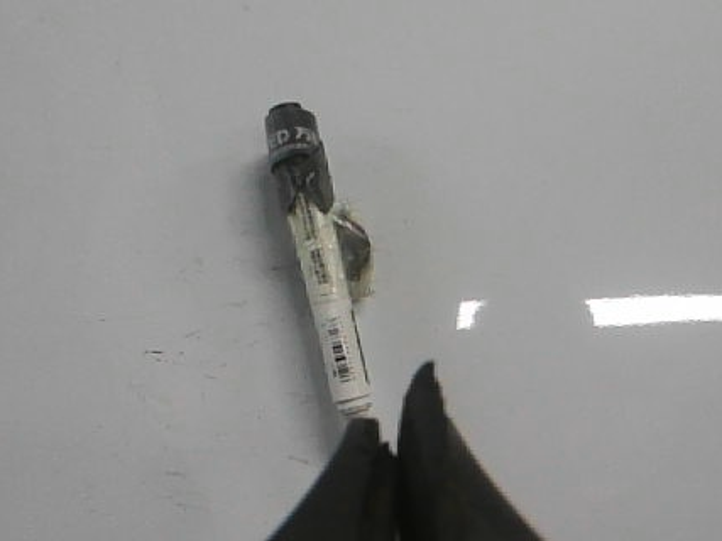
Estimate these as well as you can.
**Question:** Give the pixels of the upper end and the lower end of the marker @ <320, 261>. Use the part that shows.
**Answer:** <284, 103> and <356, 416>

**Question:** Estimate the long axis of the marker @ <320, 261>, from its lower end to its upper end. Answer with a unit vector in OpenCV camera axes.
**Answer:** [-0.22, -0.97, 0.05]

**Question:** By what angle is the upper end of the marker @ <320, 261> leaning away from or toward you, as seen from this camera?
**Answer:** 4° away from me

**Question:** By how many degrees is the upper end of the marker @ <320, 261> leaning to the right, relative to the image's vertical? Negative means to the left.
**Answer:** -13

